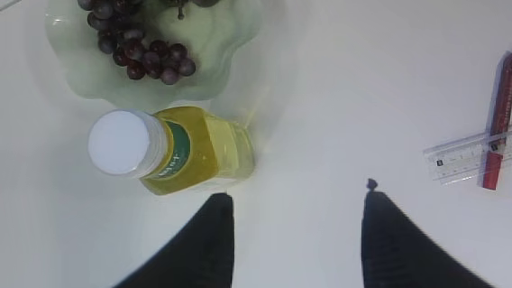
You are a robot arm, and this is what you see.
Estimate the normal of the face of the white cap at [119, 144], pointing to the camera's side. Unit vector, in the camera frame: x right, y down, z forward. [-0.21, -0.03, -0.98]
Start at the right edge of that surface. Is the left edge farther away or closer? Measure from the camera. Farther away
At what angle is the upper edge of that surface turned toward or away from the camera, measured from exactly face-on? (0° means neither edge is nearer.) Away by 3°
